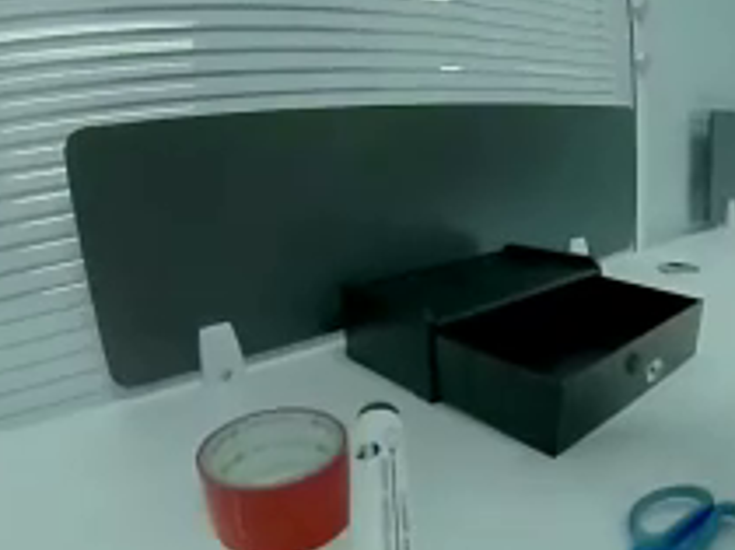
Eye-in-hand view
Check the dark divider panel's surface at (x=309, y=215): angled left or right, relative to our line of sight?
right
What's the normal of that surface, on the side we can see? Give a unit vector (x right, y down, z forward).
x=0.52, y=0.17, z=-0.84
